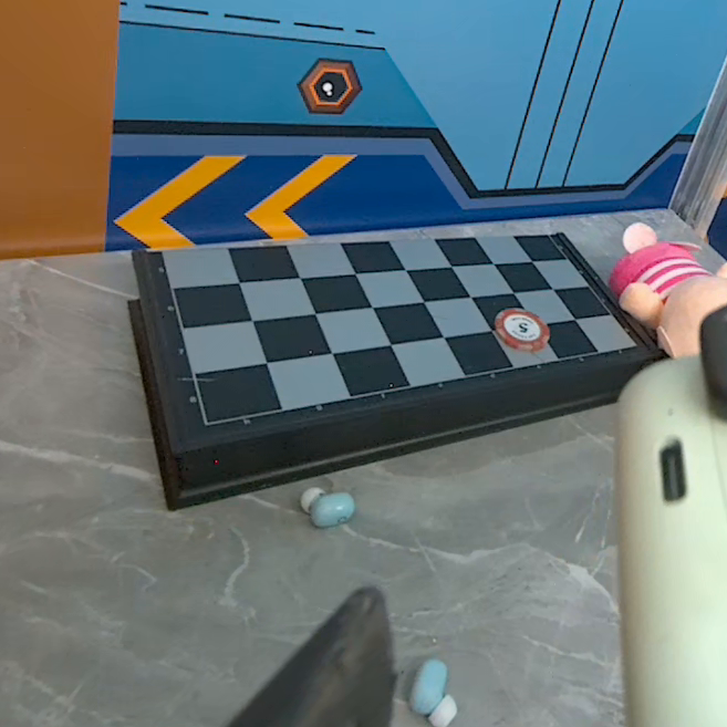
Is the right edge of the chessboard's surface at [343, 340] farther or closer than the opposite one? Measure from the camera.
farther

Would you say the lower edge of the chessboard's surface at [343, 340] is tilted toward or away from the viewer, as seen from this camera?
toward the viewer

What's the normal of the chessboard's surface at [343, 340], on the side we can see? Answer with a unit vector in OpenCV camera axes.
[0.15, -0.74, -0.66]

